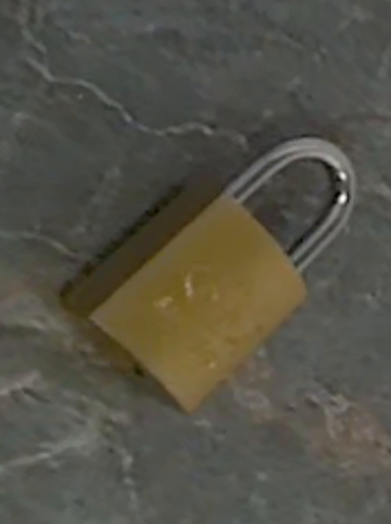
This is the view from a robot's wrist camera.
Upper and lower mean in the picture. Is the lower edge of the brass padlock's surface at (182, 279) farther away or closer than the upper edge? farther away
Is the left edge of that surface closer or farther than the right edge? closer
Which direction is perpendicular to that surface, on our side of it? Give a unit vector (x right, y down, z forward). (0.53, 0.24, -0.82)
